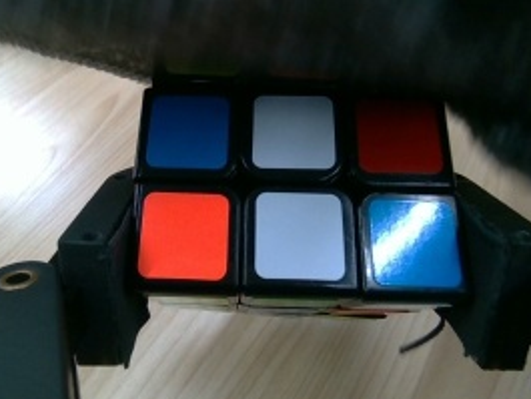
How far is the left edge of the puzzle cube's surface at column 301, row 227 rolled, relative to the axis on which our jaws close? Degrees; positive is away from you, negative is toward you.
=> 2
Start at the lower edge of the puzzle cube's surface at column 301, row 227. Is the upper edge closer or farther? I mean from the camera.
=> Farther.
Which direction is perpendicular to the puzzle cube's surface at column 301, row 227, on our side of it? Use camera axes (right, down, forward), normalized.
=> x=0.03, y=-0.25, z=-0.97
